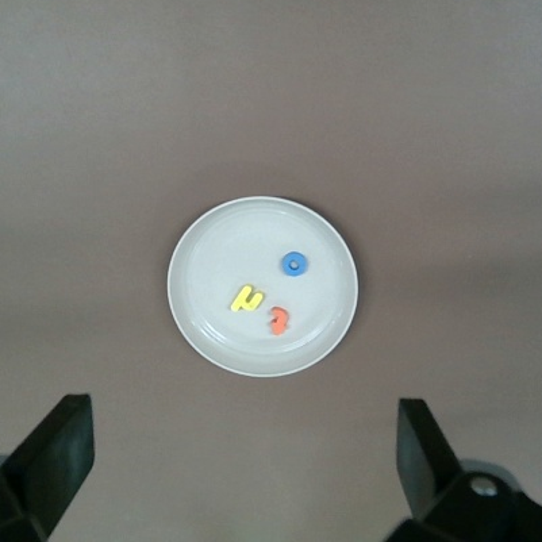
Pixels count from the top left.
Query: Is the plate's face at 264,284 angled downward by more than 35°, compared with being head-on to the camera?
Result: no
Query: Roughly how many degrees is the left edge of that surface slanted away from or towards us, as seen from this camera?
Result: away by 5°
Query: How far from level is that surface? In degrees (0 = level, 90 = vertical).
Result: 1°
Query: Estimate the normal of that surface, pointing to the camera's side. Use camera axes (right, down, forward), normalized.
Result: [-0.08, 0.30, -0.95]
